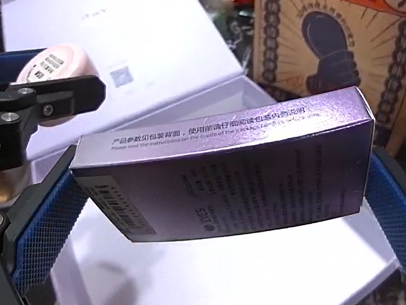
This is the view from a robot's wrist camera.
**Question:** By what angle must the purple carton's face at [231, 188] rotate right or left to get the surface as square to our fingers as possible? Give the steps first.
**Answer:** Normal (right, down, forward): (-0.03, 0.75, -0.66)
Fingers: (0.07, -0.53, 0.84)
Result: turn it left by 2 degrees

